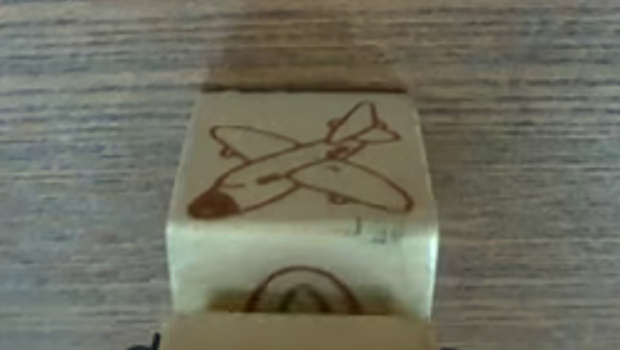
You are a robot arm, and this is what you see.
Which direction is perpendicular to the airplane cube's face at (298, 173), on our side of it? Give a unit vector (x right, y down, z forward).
x=0.01, y=-0.80, z=-0.60
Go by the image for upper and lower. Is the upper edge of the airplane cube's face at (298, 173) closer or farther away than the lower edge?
Farther away
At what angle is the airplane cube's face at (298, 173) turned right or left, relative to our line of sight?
Right by 1°
